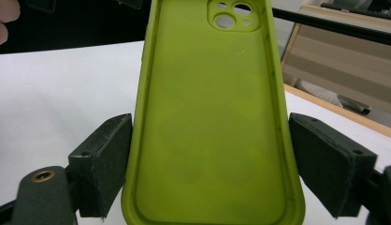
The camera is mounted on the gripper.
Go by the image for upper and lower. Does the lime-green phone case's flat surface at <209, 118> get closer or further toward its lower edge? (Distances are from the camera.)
Closer
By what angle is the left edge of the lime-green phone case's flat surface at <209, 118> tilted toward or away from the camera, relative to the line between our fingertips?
0°
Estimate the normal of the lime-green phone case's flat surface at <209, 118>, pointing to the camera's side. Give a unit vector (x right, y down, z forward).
x=0.02, y=-0.40, z=-0.92
